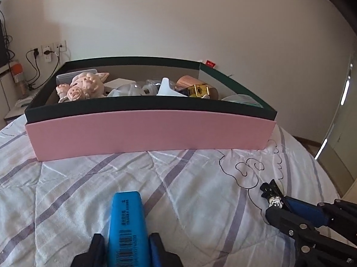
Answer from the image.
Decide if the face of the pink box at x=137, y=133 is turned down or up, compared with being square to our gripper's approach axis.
Down
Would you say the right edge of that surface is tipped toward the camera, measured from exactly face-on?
No
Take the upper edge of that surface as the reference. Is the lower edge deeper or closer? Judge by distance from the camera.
Deeper
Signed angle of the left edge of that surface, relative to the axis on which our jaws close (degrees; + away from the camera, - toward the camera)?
-6
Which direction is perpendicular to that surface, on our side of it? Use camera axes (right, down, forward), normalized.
[0.32, 0.52, -0.79]
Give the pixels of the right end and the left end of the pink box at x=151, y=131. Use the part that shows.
x=275, y=136 and x=27, y=144
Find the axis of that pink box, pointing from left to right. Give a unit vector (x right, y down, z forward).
[0.93, -0.03, 0.36]
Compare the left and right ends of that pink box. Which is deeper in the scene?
Right
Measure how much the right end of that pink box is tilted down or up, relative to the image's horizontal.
2 degrees up
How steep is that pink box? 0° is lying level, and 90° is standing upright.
1 degree
